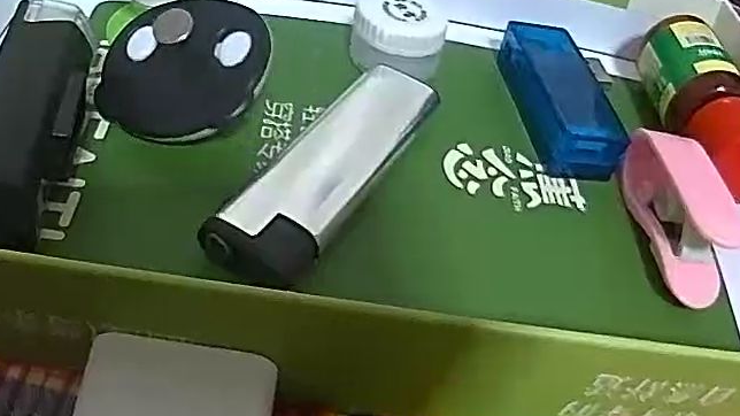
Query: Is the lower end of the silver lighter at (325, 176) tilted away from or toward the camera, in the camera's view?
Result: Toward the camera
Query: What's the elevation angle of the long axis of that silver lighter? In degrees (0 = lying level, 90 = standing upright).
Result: 1°
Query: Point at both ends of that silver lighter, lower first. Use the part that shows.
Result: (233, 280) and (415, 72)
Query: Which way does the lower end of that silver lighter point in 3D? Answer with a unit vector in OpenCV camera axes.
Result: [-0.45, 0.58, -0.68]
